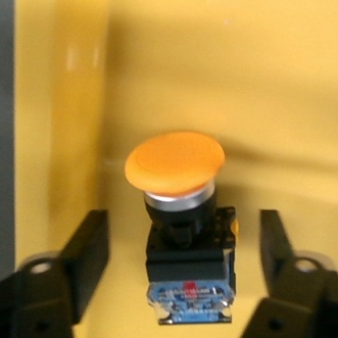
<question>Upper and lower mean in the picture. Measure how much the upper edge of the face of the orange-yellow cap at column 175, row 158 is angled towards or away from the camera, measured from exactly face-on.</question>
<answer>55° away</answer>
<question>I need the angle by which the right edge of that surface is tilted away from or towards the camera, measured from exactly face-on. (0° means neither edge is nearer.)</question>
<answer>8° towards</answer>
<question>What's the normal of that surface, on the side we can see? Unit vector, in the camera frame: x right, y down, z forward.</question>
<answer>x=-0.09, y=-0.80, z=-0.59</answer>
